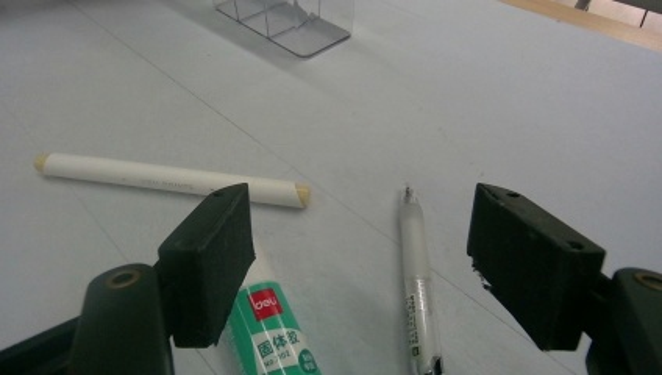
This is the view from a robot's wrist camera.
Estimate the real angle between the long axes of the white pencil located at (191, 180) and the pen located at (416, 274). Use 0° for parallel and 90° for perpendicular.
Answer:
87 deg.
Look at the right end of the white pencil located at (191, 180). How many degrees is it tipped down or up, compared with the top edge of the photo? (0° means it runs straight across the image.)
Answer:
7 deg down.
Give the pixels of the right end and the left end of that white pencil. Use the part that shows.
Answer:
(310, 194) and (34, 162)
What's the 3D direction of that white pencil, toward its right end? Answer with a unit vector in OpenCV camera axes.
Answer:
[0.99, 0.11, -0.07]
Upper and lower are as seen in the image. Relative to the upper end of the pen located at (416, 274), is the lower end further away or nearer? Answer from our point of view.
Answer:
Nearer.
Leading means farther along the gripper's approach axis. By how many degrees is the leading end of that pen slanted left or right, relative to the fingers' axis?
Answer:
5 deg right.
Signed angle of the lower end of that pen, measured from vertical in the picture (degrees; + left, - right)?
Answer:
-6
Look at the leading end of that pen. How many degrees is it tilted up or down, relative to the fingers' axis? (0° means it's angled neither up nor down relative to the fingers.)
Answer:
31 deg up.
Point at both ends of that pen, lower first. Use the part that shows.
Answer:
(427, 374) and (407, 186)
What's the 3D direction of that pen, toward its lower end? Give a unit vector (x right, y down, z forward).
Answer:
[-0.07, 0.74, -0.67]
